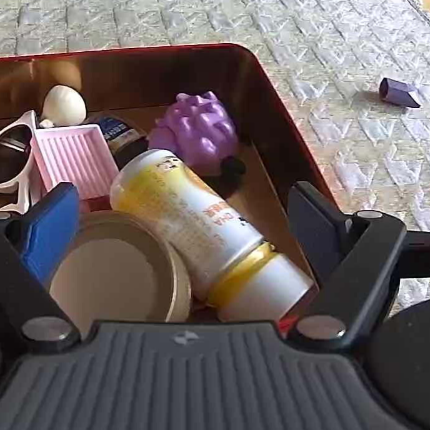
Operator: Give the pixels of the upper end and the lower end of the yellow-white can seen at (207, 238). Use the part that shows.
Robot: (134, 157) and (283, 317)
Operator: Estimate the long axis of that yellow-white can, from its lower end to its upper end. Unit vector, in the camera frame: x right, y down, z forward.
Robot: x=-0.66, y=-0.70, z=0.28
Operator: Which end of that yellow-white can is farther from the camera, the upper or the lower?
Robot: upper
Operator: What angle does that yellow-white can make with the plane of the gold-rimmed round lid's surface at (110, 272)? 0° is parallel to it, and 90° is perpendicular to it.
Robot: 11°
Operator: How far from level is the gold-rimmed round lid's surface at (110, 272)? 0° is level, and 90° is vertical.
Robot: 26°
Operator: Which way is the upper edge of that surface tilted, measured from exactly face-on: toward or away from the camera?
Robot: away
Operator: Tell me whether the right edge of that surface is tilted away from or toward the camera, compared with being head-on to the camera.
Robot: toward
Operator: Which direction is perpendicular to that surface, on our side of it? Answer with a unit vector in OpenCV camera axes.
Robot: x=-0.26, y=-0.38, z=-0.89
